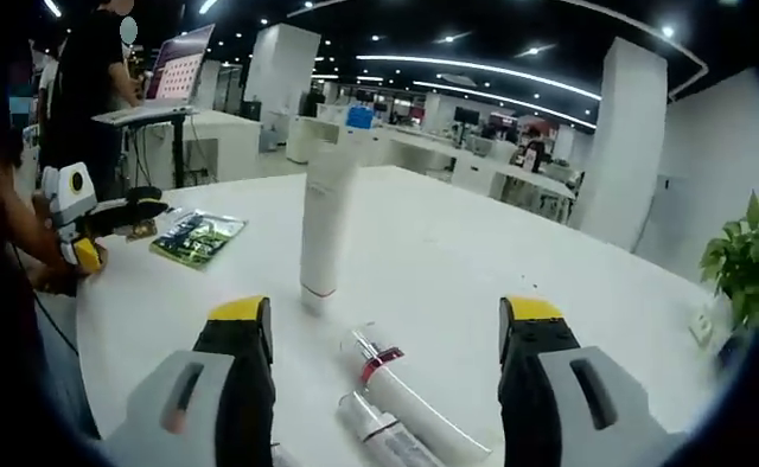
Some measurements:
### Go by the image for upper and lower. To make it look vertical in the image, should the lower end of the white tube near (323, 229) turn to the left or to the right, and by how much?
Turn it 7° to the right

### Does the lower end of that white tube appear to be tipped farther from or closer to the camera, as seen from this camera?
Farther from the camera

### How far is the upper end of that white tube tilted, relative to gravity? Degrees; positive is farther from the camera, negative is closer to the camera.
2

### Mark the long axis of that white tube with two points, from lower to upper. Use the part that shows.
(315, 313) and (335, 146)

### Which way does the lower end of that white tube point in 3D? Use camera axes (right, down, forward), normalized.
[-0.19, 0.89, 0.42]

